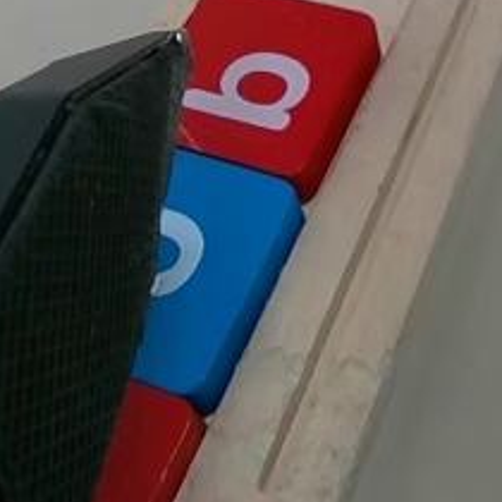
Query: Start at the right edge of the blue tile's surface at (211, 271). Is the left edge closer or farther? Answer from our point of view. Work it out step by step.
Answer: Normal (right, down, forward): (-0.18, -0.43, -0.88)
Result: Farther.
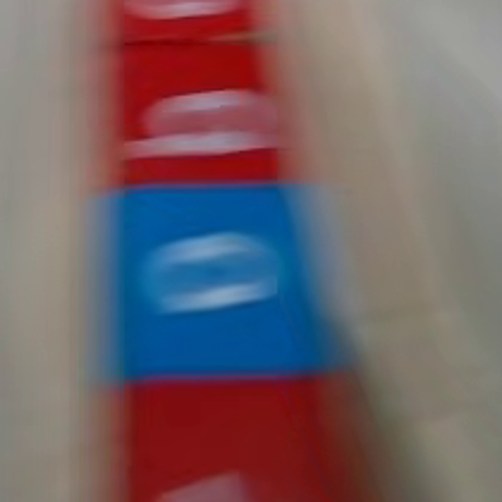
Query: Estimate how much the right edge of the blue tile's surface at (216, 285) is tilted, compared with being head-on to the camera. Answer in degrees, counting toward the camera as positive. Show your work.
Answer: Normal (right, down, forward): (0.10, -0.56, -0.82)
Result: -5
